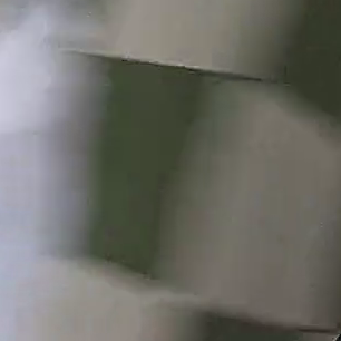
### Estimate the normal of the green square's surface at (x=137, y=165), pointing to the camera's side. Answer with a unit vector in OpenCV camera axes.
[-0.52, -0.26, -0.82]

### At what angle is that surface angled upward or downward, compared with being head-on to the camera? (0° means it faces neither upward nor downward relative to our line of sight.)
19 degrees up.

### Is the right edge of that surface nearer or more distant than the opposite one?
Nearer.

